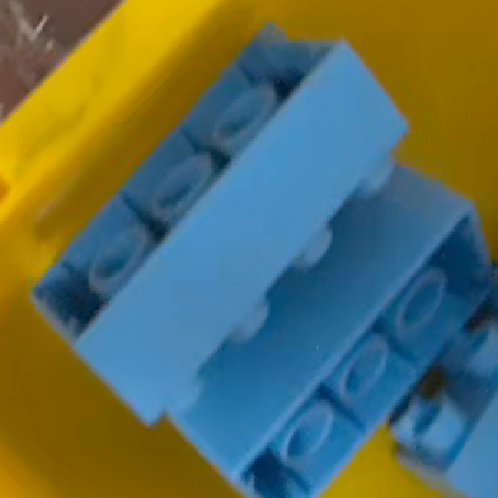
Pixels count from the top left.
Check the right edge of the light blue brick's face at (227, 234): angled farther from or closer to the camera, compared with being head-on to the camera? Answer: farther from the camera
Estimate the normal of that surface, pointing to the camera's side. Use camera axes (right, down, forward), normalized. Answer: (0.40, 0.13, -0.91)
